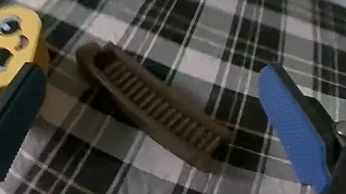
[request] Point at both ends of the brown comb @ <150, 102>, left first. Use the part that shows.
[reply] <85, 41> and <219, 159>
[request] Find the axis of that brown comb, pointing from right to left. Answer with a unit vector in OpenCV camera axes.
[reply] x=-0.73, y=-0.62, z=0.27
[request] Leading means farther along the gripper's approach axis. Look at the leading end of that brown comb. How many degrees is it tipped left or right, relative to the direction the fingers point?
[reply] 48° left
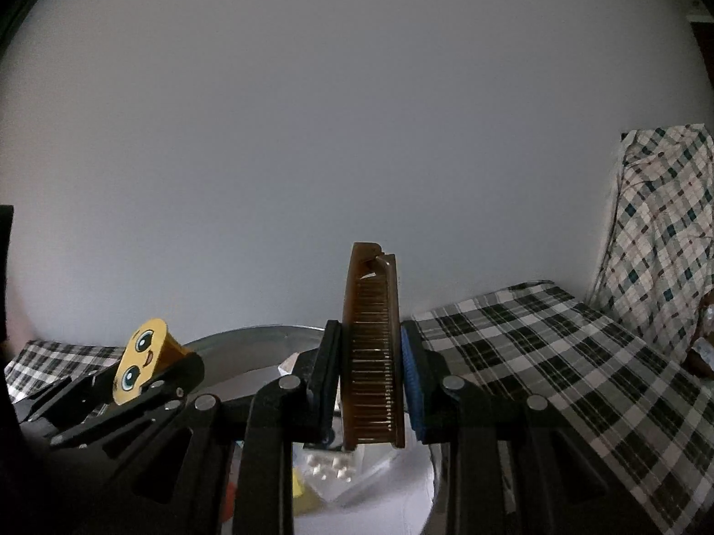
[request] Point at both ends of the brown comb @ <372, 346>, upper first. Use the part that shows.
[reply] <370, 242> and <373, 449>
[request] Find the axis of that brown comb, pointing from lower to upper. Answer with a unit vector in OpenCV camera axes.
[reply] x=0.01, y=-0.81, z=0.58
